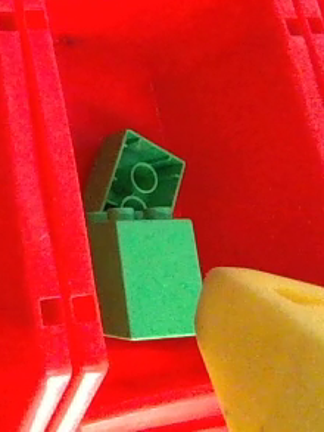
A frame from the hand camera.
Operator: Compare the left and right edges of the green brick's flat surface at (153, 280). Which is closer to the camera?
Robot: Left
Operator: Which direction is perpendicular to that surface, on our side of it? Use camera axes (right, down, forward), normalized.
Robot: (0.60, -0.14, -0.79)
